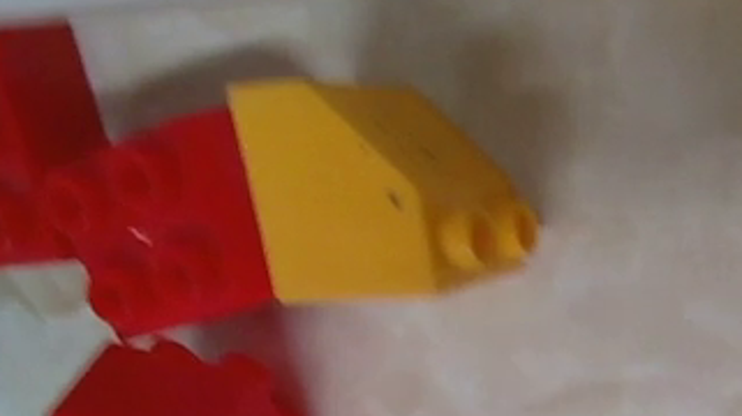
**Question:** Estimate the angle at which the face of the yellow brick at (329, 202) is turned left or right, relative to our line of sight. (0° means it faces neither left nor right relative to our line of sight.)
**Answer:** 36° left

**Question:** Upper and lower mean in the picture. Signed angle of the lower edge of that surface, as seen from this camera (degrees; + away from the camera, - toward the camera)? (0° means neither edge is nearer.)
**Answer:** 6

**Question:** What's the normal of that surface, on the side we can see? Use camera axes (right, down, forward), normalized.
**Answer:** (-0.55, 0.09, -0.83)

